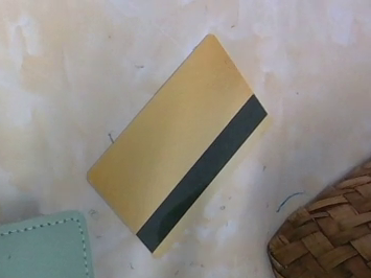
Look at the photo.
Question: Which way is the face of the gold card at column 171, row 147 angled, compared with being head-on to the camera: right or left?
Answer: right

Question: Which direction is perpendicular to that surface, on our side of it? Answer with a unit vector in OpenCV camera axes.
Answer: [0.68, -0.06, -0.73]

